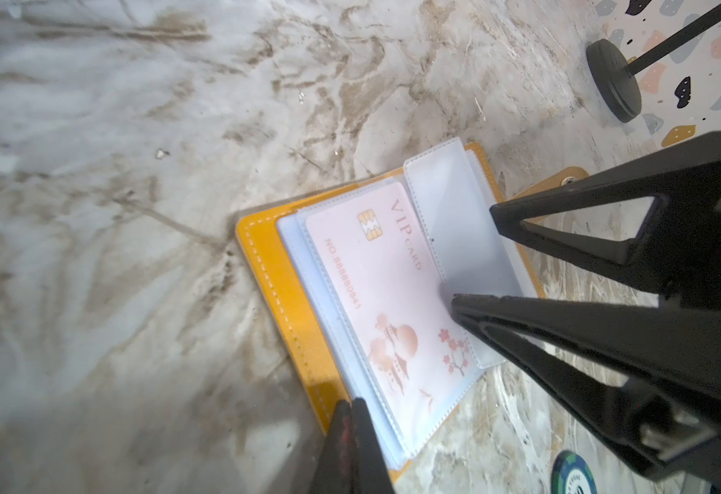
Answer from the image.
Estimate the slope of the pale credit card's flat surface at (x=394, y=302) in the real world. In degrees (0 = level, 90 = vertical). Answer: 2°
